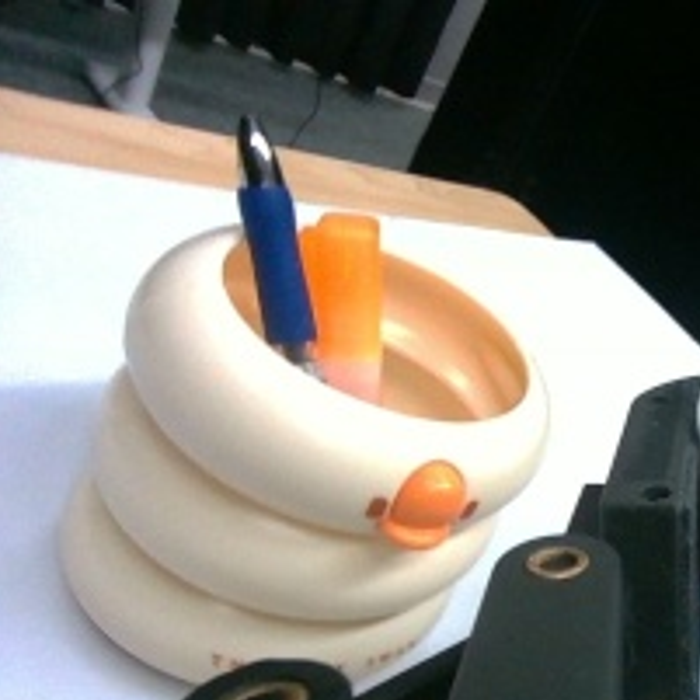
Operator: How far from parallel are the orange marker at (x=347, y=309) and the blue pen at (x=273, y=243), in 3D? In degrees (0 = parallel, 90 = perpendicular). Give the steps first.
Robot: Ends: upper (x=344, y=213); lower (x=349, y=403)
Axis, lower to upper (right, down, forward): x=-0.01, y=-0.96, z=-0.28
Other ends: upper (x=250, y=116); lower (x=295, y=361)
Other axis, lower to upper: x=-0.13, y=-0.98, z=-0.17
Result: 9°
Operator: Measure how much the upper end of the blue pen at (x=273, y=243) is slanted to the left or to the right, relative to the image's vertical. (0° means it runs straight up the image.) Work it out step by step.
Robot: Ends: upper (x=250, y=116); lower (x=295, y=361)
Result: 10° to the left
